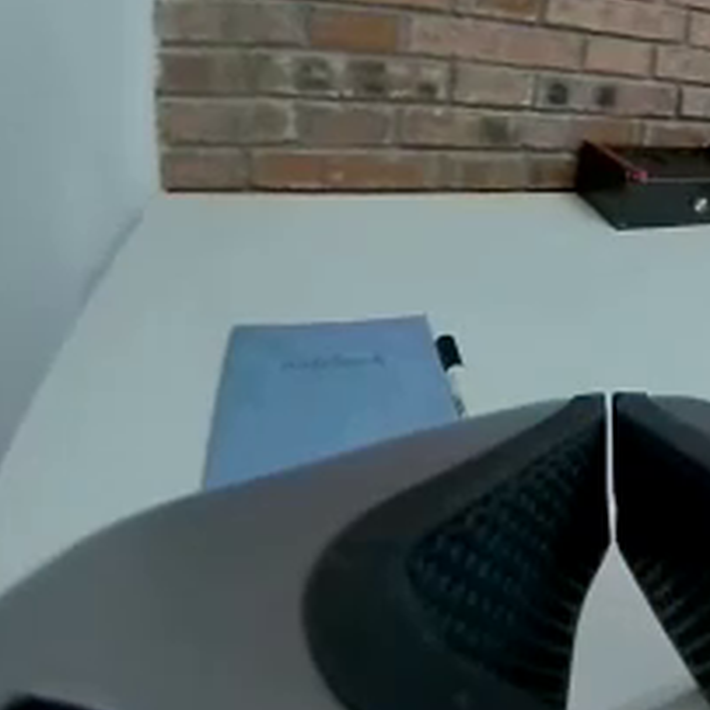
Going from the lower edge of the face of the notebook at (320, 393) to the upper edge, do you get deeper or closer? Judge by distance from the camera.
deeper
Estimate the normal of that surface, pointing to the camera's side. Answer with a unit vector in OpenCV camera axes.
(-0.05, -0.79, -0.61)
